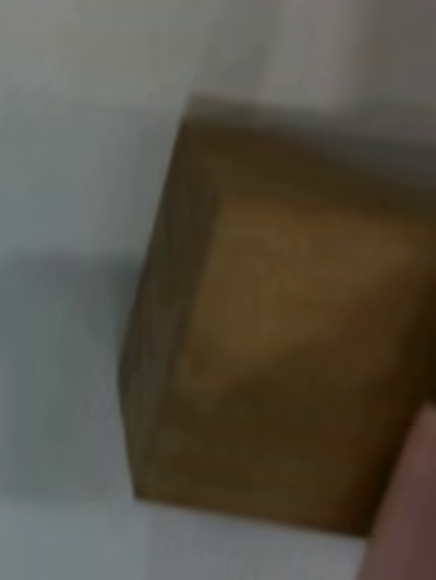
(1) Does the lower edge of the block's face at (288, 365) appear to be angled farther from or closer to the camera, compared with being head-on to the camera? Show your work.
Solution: Normal (right, down, forward): x=0.10, y=0.31, z=-0.95
Result: Farther.
